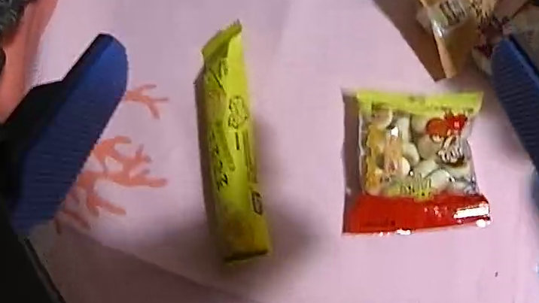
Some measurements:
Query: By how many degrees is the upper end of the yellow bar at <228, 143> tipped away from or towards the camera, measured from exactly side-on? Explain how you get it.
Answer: Ends: upper <218, 22>; lower <242, 263>
Axis, lower to upper (right, down, forward): [-0.12, -0.95, 0.28]
Result: 19° away from the camera.
